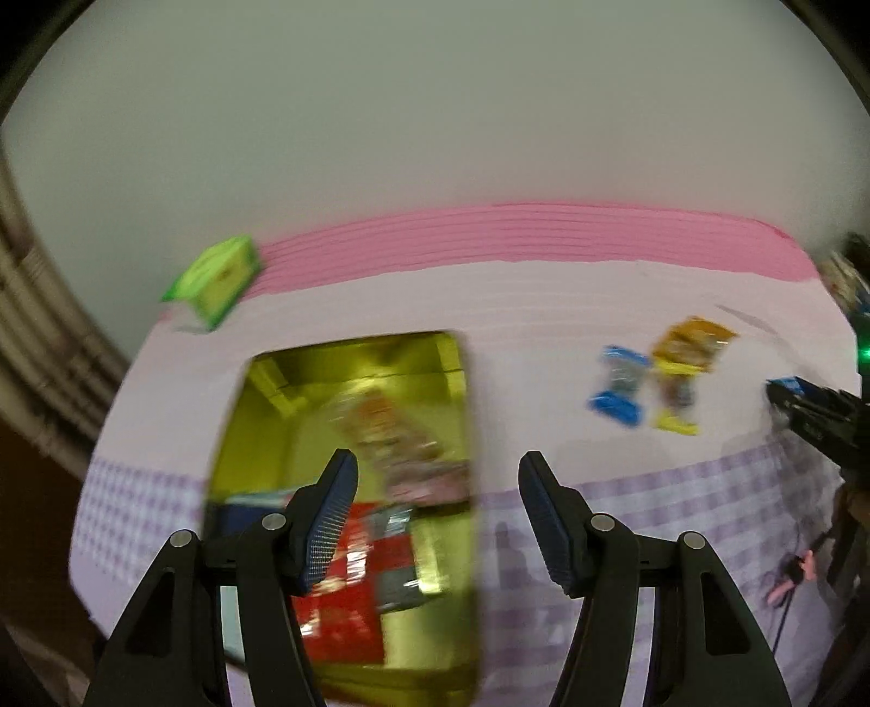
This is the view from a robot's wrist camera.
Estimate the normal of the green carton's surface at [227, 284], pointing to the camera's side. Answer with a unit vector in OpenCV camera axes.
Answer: [0.94, 0.11, -0.31]
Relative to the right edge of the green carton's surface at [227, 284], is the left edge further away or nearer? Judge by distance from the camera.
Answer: Nearer
